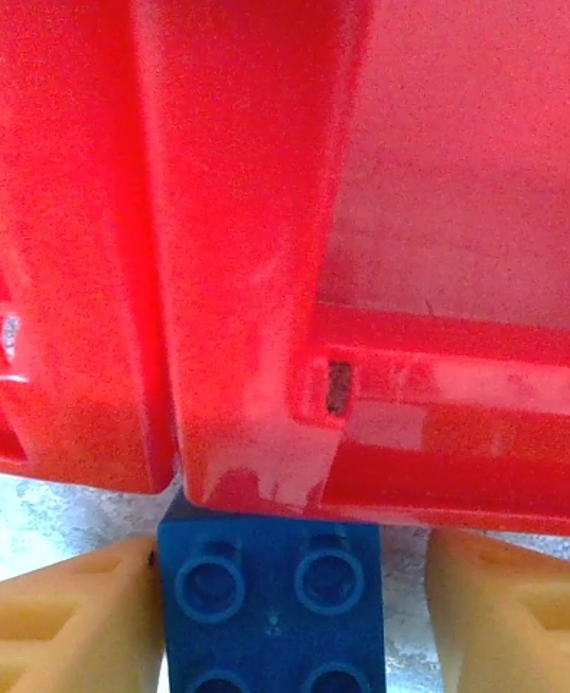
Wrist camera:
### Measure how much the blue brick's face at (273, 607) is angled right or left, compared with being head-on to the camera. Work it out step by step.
Normal (right, down, forward): [-0.01, -0.05, -1.00]
Result: left by 1 degree

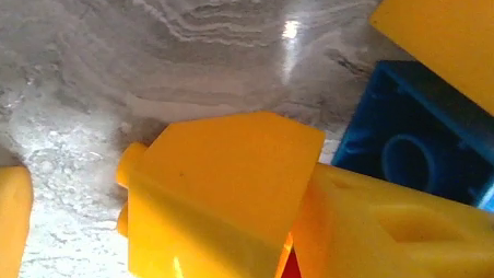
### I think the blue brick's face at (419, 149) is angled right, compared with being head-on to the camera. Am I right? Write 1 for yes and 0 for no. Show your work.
Normal (right, down, forward): [-0.85, -0.02, -0.52]
Result: 0

